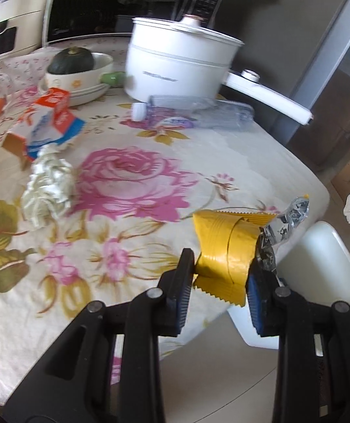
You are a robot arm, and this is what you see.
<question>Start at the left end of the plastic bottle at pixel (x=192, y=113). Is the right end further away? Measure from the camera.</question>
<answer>yes</answer>
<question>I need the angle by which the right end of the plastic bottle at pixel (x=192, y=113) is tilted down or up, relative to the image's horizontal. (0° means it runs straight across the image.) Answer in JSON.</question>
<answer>{"direction": "down", "degrees": 2}</answer>
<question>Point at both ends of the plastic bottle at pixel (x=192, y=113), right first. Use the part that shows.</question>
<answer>(x=253, y=118) and (x=131, y=113)</answer>
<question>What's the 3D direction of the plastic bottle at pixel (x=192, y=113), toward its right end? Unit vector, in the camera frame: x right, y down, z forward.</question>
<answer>[0.89, -0.23, 0.40]</answer>
